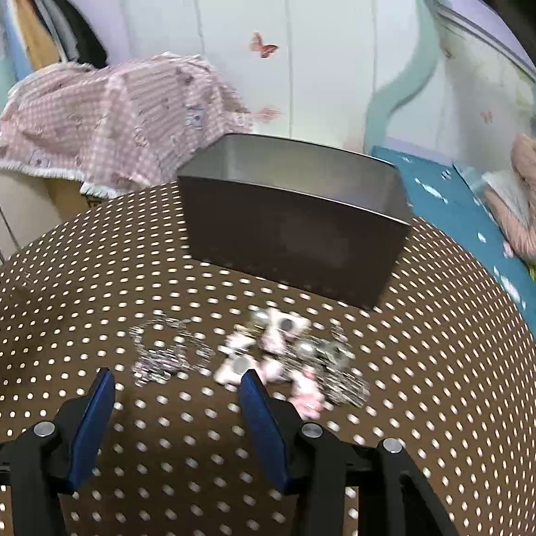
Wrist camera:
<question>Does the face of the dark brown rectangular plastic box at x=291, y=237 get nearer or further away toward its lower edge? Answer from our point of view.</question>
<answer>Further away</answer>
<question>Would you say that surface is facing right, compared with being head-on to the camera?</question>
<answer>No</answer>
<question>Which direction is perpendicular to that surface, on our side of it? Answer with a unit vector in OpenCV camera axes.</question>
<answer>[-0.30, 0.64, -0.71]</answer>
